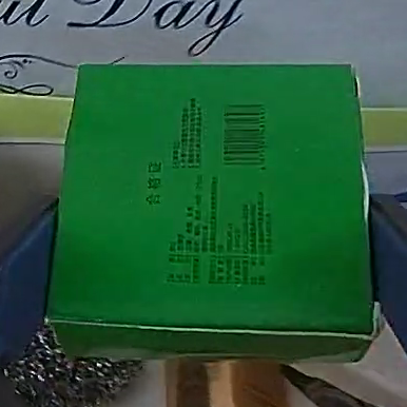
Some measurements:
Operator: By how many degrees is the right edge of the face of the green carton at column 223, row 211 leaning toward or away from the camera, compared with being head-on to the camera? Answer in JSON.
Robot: {"direction": "none", "degrees": 0}
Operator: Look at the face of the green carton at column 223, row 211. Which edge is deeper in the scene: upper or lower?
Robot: Upper.
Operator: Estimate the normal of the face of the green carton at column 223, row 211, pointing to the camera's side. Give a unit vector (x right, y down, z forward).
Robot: (-0.02, -0.44, -0.90)
